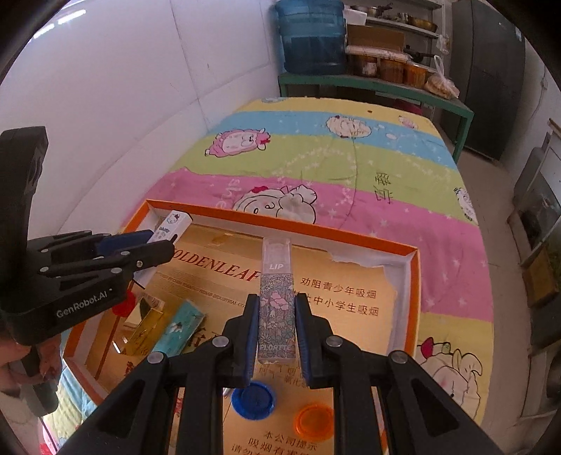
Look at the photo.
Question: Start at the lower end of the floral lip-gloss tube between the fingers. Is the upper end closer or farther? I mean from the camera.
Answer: farther

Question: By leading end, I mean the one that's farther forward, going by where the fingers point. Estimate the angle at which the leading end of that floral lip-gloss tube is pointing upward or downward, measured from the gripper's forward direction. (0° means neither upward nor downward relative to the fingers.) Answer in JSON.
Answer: {"direction": "up", "degrees": 38}

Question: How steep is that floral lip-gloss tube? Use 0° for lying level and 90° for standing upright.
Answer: 2 deg

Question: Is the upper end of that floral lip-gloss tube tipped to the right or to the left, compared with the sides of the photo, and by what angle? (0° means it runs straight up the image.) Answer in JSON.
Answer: {"direction": "left", "degrees": 1}

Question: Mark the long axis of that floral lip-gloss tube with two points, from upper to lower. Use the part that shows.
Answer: (276, 238) and (278, 363)

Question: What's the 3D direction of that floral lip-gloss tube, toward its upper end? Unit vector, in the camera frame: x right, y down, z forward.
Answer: x=-0.02, y=-0.74, z=0.67

